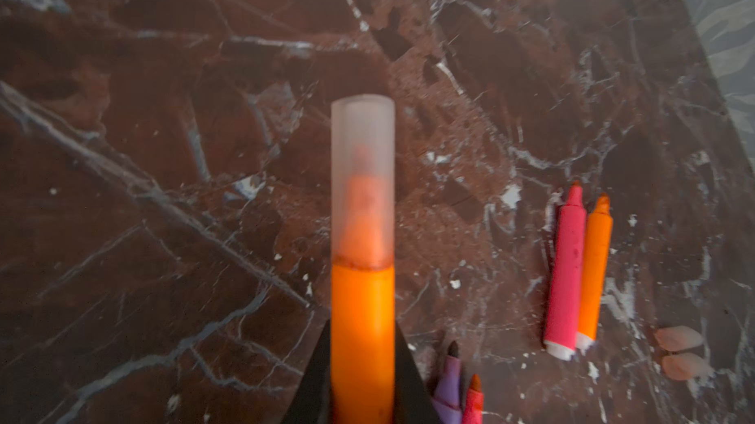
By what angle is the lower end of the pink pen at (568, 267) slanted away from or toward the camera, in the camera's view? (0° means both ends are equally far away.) toward by 23 degrees
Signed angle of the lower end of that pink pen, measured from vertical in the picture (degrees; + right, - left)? -6
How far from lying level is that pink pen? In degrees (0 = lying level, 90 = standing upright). 1 degree
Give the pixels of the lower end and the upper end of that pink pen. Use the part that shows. (559, 358) and (576, 182)
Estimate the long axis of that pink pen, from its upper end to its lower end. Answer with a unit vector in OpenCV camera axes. [-0.39, 0.85, -0.35]
